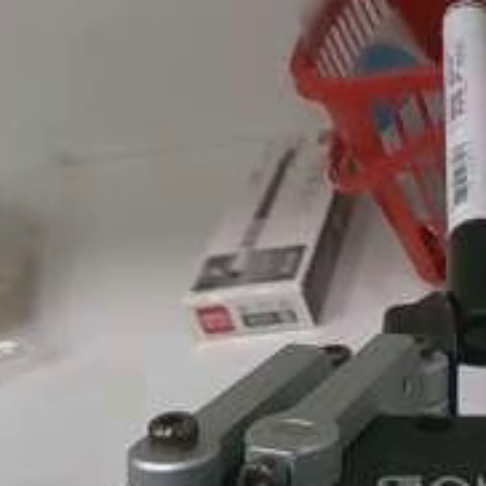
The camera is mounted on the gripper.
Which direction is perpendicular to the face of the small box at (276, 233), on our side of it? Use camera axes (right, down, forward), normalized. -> [-0.33, -0.80, -0.51]
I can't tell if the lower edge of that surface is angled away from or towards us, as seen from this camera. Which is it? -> Towards us.
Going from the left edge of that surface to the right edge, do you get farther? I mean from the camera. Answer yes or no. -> No.
